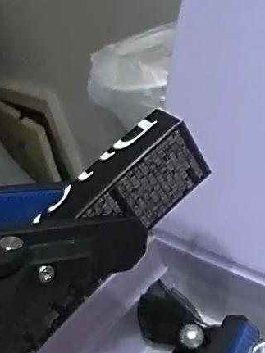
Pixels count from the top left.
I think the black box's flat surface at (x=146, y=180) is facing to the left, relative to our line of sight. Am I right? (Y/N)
N
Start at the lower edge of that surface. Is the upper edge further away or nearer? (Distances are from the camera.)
nearer
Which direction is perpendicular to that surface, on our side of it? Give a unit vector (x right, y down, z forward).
(0.40, 0.28, -0.87)
